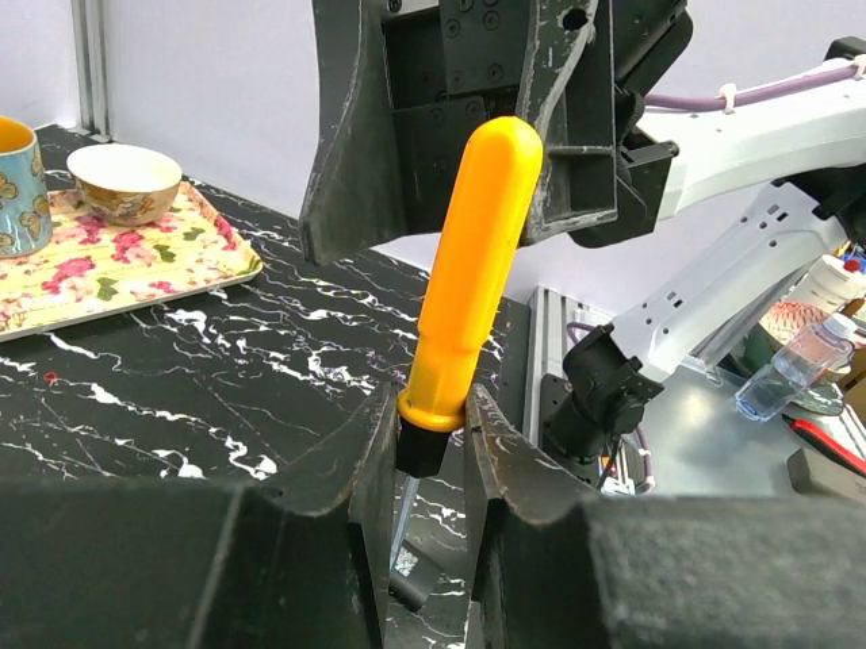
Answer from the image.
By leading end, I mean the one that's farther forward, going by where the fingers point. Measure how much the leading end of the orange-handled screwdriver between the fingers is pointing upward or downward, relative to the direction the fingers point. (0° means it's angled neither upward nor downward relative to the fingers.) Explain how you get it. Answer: Ends: upper (513, 117); lower (410, 475)
Axis, lower to upper (right, down, forward): [0.25, -0.91, -0.33]
Fingers: [0.01, -0.76, 0.66]
Result: Up by 61 degrees.
